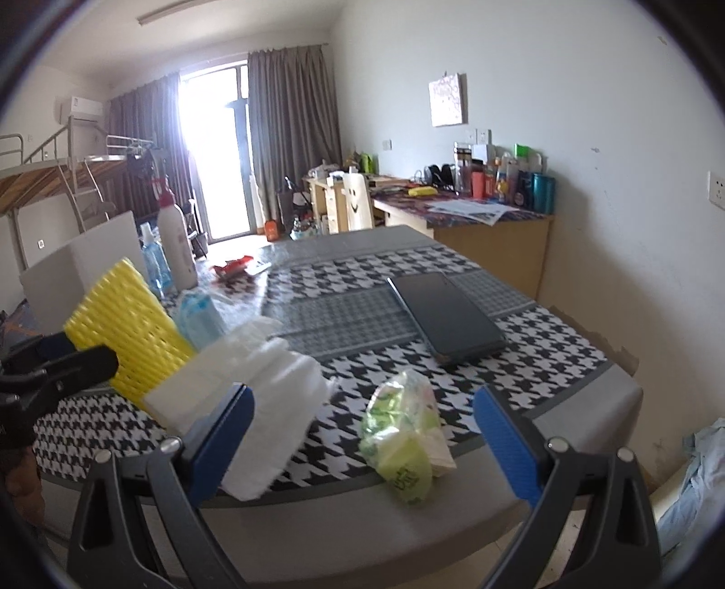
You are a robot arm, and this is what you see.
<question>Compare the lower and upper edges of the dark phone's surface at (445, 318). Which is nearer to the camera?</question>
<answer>Lower.</answer>
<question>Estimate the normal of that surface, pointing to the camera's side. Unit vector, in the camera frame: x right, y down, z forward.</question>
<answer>x=-0.06, y=-0.88, z=-0.48</answer>
